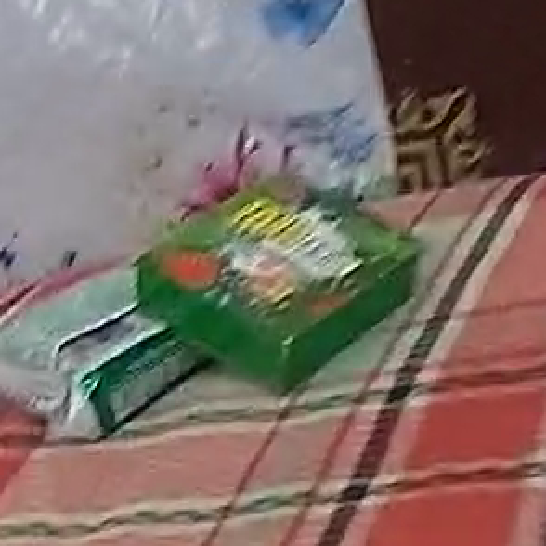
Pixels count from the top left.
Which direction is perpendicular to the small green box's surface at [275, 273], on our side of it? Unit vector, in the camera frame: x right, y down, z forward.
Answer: (0.06, -0.76, -0.65)
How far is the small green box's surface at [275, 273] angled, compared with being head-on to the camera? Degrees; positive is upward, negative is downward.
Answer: 50
